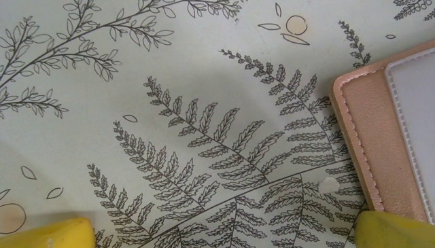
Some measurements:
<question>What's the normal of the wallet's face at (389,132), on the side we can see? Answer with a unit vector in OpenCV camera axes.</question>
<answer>[0.00, -0.05, -1.00]</answer>
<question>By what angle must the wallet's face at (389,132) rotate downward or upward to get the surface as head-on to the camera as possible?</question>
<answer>Turn it downward by 1 deg</answer>
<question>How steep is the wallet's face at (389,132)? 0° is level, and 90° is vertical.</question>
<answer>2 deg</answer>
